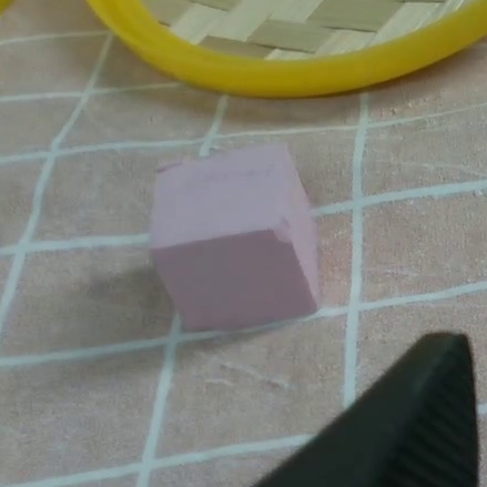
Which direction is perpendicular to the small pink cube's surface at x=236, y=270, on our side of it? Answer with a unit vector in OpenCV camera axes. [-0.05, 0.70, -0.71]
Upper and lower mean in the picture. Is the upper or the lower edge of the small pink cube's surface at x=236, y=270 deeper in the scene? Lower.
